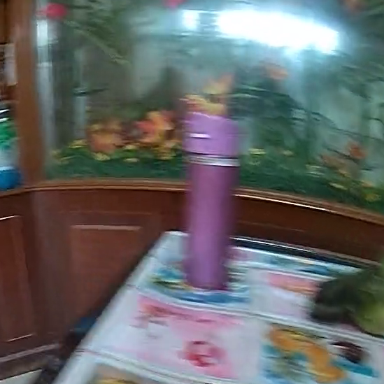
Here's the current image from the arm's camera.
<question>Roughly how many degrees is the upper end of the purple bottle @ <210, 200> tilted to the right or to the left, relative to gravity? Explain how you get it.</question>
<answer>Ends: upper <213, 113>; lower <204, 289>
Axis, lower to upper (right, down, forward): (0.05, -0.98, -0.20)
Up: (0.11, -0.98, -0.17)
Result: 4 degrees left</answer>
